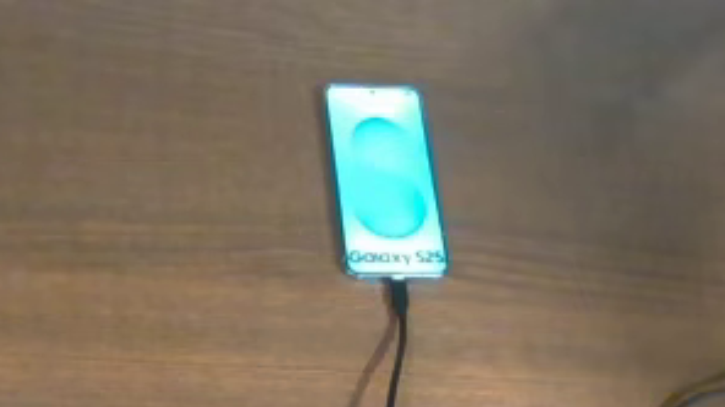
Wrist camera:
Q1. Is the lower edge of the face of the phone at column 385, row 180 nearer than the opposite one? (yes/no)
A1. Yes

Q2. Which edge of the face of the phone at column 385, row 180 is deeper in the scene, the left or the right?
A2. The right edge

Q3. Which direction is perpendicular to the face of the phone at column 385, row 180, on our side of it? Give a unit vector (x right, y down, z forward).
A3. [0.27, -0.53, -0.80]

